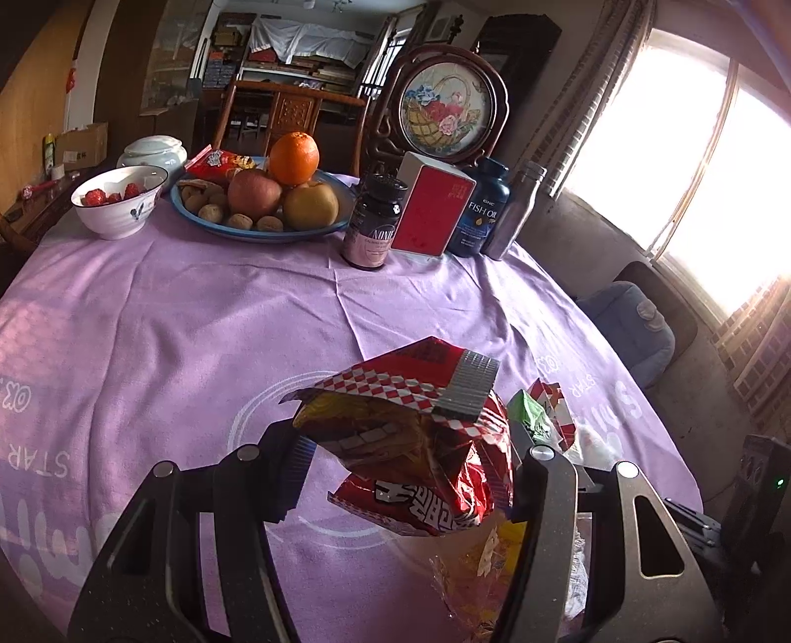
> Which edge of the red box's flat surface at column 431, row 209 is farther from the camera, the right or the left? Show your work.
Normal (right, down, forward): [0.20, 0.69, -0.70]
Result: Right.
